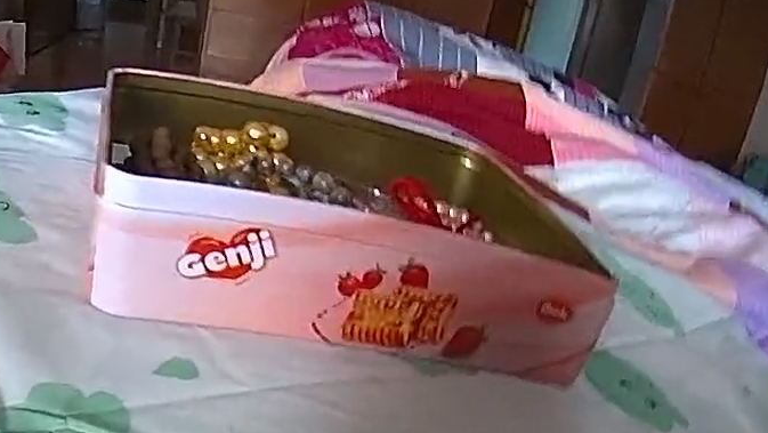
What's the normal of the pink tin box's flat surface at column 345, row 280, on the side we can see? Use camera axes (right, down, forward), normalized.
[0.31, 0.38, -0.87]
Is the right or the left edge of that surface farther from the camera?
the right edge
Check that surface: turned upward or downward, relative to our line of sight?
downward
